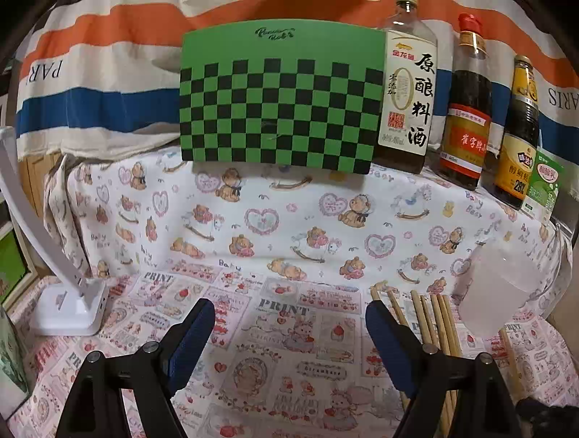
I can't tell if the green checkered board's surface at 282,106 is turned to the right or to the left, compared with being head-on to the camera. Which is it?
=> to the left
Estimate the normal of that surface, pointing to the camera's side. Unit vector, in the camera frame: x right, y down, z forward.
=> x=-0.12, y=0.47, z=-0.87
